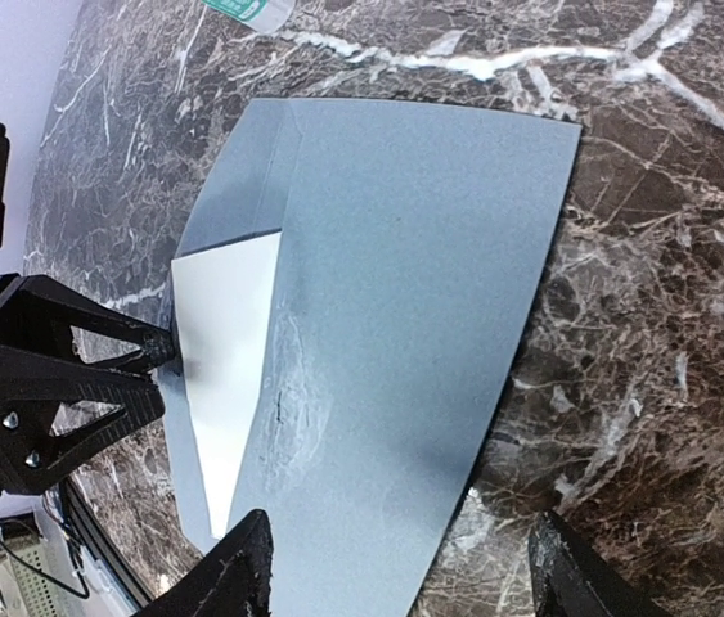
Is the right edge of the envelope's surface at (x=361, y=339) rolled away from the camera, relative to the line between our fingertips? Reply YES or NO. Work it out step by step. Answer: Normal (right, down, forward): [-0.59, -0.01, -0.81]
Line between the fingertips: [1.00, -0.01, -0.09]
Result: NO
